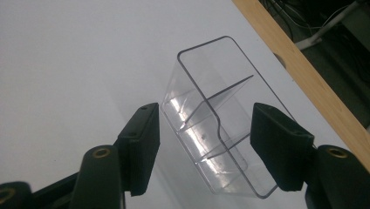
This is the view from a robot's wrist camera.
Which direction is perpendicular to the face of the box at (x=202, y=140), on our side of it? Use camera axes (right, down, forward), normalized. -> (-0.82, 0.42, -0.39)
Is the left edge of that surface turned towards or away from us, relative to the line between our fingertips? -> away
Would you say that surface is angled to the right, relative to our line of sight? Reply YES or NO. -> NO
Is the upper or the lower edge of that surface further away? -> lower
